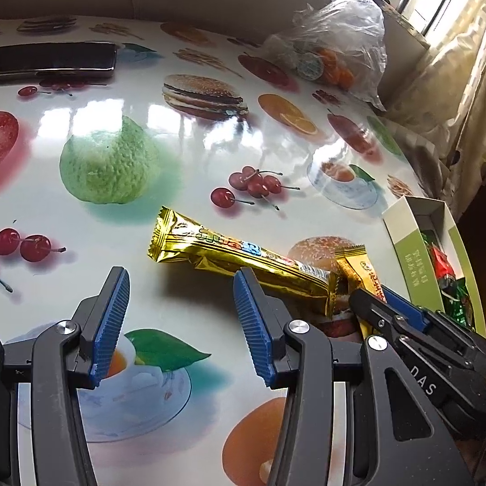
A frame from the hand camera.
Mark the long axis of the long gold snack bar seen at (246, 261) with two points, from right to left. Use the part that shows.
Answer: (340, 293) and (153, 227)
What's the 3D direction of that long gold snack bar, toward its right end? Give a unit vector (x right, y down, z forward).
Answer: x=0.89, y=0.34, z=0.32
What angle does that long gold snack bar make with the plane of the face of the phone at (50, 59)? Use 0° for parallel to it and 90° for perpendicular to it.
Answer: 2°
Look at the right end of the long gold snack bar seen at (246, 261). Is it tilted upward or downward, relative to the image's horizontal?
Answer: down
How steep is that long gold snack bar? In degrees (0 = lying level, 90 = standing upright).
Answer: 2°
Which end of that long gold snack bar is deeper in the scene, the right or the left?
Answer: right
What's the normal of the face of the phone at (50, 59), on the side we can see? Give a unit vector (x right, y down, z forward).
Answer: x=0.41, y=-0.41, z=-0.82
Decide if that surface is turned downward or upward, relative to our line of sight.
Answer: up
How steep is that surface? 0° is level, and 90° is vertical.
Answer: 2°
